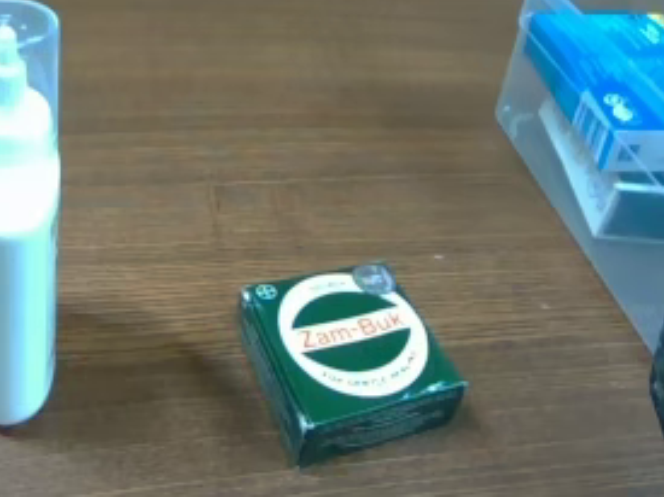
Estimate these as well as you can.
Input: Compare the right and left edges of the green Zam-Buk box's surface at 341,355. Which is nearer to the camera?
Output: Left.
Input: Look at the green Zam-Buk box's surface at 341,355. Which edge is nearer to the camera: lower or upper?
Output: Lower.
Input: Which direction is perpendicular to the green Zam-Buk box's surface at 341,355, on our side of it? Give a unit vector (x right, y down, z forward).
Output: x=0.19, y=-0.67, z=-0.72
